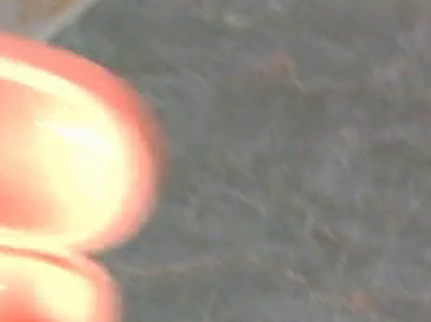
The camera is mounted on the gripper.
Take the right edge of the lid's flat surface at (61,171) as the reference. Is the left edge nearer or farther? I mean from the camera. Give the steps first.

Normal (right, down, forward): x=-0.43, y=0.26, z=-0.87
Result: farther

